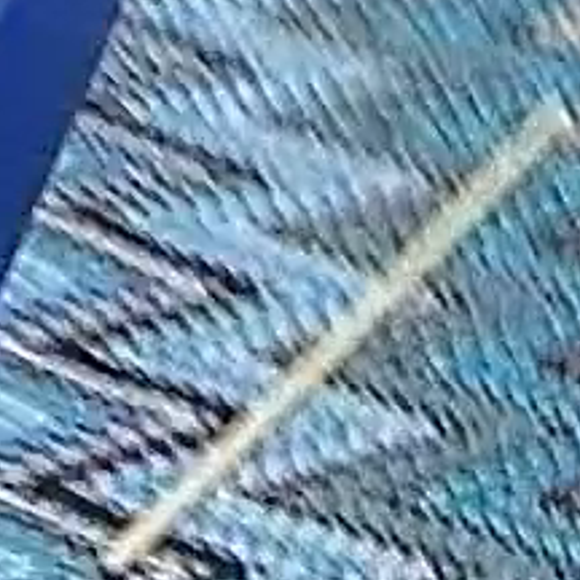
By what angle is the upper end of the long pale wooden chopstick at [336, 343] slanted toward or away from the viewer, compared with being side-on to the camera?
30 deg away from the viewer

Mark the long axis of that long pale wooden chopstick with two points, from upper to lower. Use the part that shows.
[563, 103] and [102, 570]

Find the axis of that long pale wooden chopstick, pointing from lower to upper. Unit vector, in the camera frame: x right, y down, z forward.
[0.62, -0.62, 0.49]

